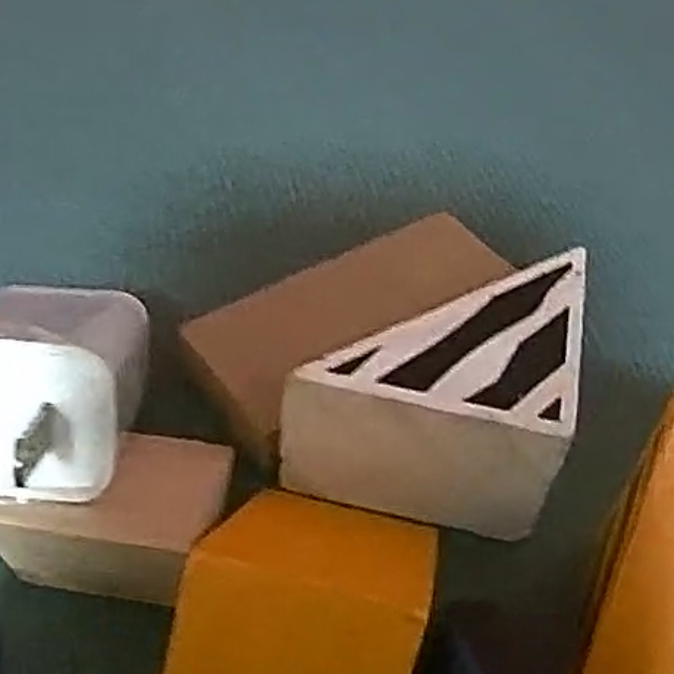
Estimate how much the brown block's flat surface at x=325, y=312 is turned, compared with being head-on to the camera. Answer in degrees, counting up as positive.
41
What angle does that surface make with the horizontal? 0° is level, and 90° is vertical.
3°
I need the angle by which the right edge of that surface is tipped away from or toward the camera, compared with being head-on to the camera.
5° away
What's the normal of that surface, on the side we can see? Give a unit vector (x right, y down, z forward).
x=0.08, y=-0.63, z=-0.77
